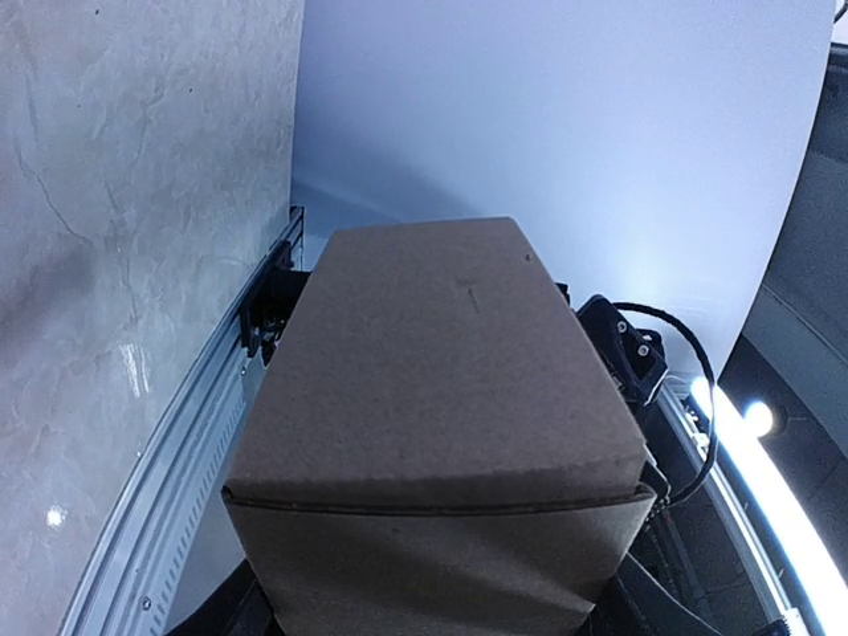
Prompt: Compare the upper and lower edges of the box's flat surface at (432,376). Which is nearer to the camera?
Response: lower

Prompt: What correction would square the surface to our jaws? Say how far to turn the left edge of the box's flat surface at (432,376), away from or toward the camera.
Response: turn it toward the camera by 1 deg

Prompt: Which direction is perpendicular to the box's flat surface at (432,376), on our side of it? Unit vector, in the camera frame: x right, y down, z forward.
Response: x=-0.04, y=-0.85, z=-0.52

